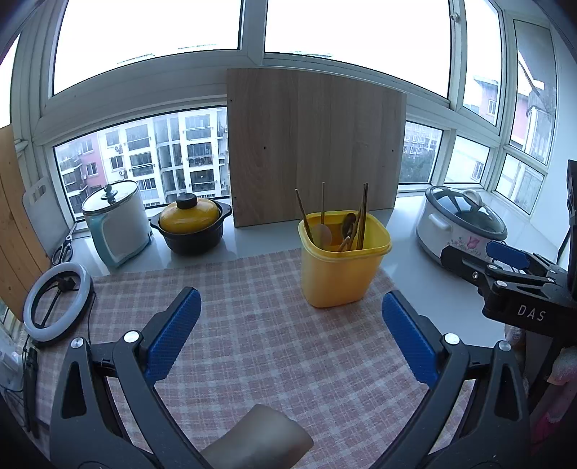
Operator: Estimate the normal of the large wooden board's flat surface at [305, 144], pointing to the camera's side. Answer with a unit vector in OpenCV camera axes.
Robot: [0.30, 0.46, -0.83]
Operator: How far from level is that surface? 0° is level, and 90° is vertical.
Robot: 83°
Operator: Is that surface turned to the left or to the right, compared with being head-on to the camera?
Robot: Right
